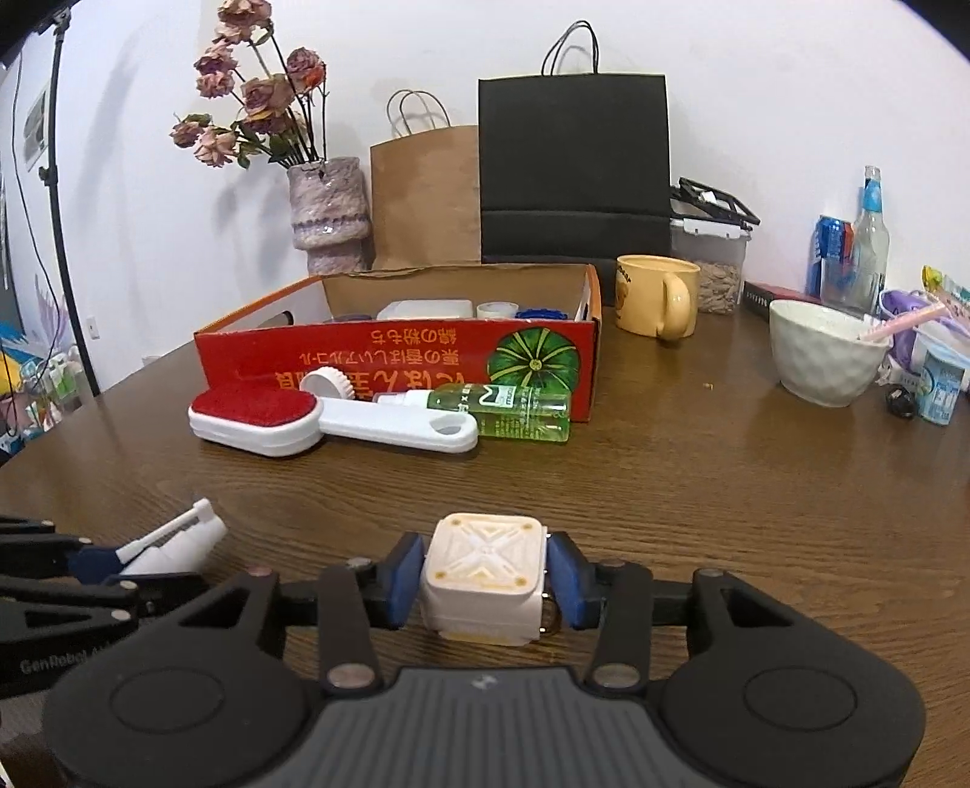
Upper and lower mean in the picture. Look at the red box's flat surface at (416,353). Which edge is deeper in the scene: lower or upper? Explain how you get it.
Normal (right, down, forward): (-0.19, 0.45, -0.87)
Result: The lower edge.
